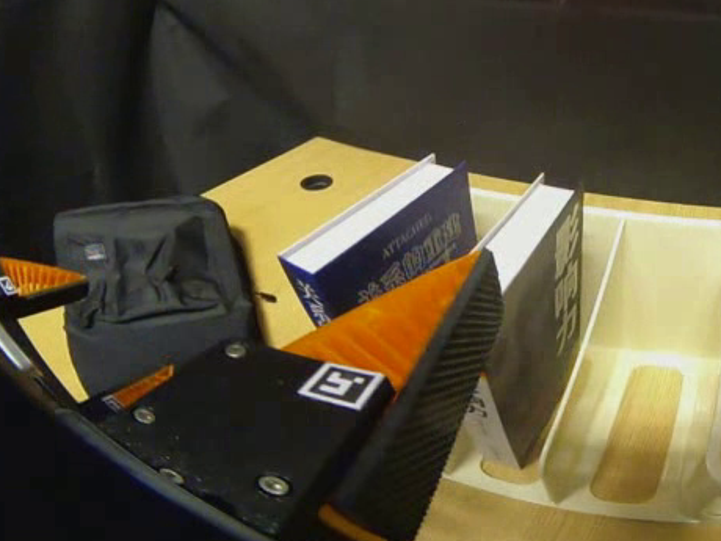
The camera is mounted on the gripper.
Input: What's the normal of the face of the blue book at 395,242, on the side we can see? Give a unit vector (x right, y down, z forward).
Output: (0.73, 0.31, -0.61)
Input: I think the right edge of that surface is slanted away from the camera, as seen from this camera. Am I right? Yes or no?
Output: Yes
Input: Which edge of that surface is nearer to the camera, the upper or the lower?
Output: The upper edge
